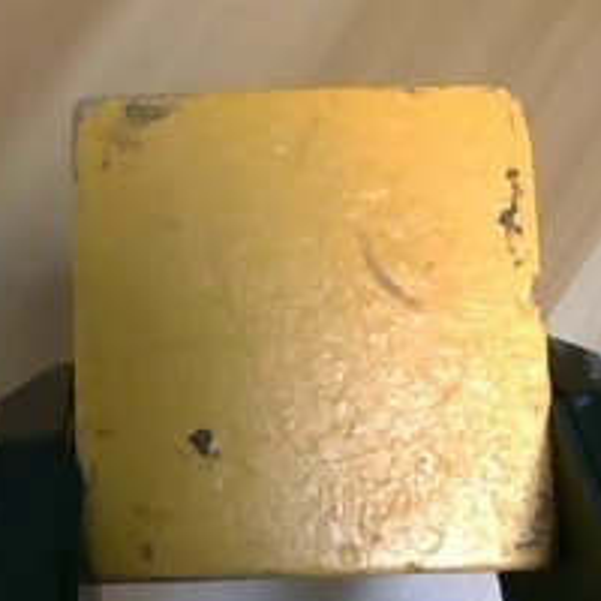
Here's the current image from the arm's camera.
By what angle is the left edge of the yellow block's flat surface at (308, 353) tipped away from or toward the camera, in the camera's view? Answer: toward by 5 degrees
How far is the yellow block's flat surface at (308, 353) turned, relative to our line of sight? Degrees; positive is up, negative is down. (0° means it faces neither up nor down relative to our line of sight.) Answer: 8
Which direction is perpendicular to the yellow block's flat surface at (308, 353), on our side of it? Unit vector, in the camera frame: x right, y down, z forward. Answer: x=0.08, y=-0.18, z=-0.98
